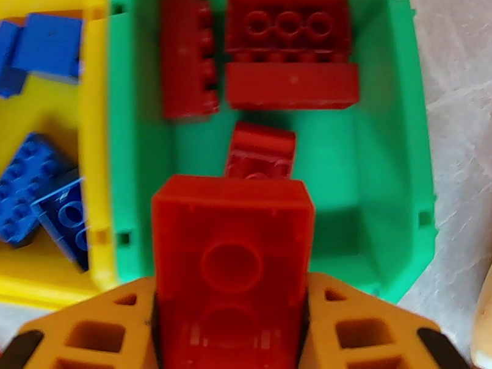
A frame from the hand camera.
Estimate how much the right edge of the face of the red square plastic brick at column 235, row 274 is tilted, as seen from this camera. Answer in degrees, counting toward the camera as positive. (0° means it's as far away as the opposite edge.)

2

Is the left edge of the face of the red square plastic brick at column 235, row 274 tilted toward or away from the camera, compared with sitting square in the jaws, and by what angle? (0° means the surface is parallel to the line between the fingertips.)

4° away

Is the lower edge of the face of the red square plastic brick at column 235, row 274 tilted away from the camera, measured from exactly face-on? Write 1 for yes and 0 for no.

1

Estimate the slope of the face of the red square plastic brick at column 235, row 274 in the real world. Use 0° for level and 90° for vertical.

5°

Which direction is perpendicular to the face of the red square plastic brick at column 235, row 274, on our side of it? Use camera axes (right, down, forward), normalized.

[-0.01, 0.15, -0.99]

